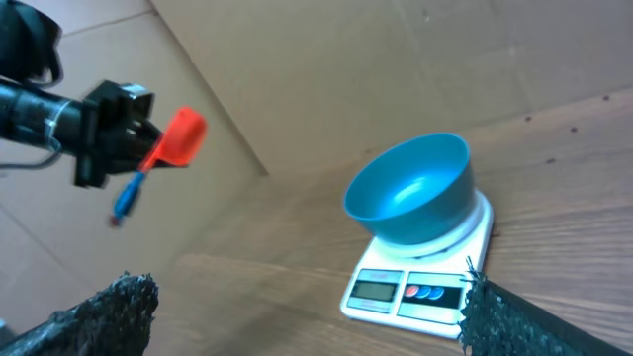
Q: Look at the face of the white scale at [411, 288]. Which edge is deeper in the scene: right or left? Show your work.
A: Normal (right, down, forward): x=-0.58, y=-0.71, z=-0.41
Result: left
